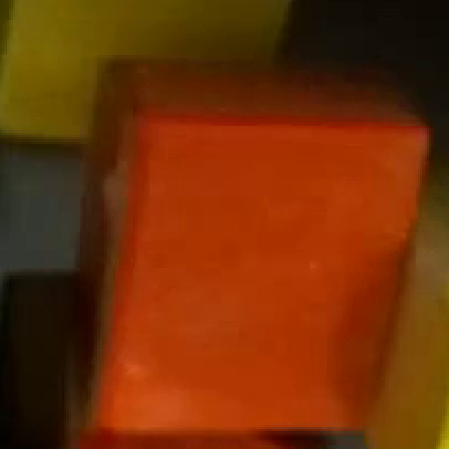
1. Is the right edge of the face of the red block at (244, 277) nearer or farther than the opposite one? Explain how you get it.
Normal (right, down, forward): x=0.19, y=0.42, z=-0.89
Result: farther
